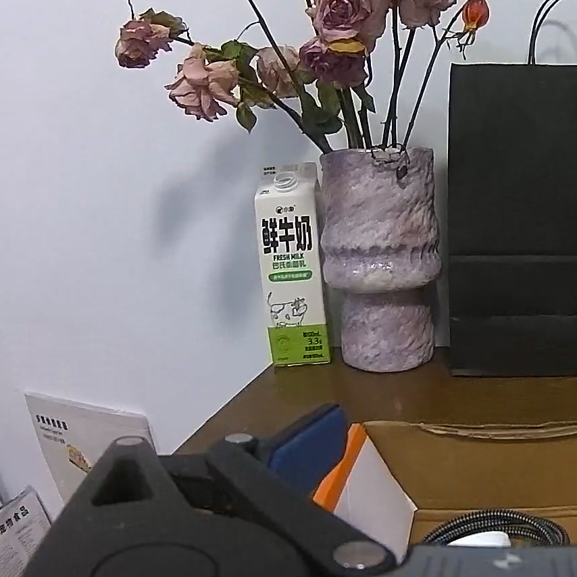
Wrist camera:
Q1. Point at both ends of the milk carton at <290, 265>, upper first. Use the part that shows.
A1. <286, 164> and <300, 365>

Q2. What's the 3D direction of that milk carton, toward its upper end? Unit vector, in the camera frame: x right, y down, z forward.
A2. x=-0.09, y=-0.98, z=-0.17

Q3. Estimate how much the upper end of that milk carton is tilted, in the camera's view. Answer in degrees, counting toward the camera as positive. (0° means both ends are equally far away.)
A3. 7

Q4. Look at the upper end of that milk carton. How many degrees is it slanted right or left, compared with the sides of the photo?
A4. 4° left

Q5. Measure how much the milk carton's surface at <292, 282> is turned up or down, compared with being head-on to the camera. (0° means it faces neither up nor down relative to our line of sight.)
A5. 10° down

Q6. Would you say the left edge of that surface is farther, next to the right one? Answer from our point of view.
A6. Yes

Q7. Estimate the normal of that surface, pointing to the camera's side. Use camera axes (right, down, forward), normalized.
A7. x=-0.20, y=0.19, z=-0.96

